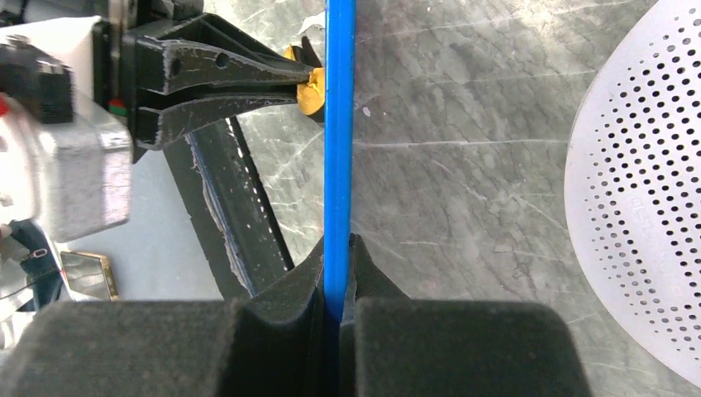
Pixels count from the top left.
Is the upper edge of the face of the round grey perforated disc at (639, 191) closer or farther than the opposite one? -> closer
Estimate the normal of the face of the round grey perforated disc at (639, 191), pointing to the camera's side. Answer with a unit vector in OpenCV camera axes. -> x=-0.52, y=0.21, z=-0.83
